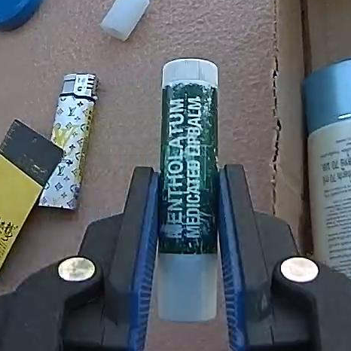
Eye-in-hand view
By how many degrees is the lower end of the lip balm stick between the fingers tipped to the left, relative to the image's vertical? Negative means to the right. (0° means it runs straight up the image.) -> 1
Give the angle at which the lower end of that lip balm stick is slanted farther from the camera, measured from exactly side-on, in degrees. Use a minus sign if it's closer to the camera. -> -6
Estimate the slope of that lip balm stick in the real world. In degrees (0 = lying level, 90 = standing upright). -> 9°
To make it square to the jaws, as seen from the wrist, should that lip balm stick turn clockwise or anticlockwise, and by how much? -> turn it 2° anticlockwise
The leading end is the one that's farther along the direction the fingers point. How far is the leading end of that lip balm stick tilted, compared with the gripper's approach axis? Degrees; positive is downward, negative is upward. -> -54
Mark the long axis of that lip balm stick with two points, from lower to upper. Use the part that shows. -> [184, 323] and [191, 58]
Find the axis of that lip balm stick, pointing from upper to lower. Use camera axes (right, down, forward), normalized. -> [-0.03, 0.99, -0.12]
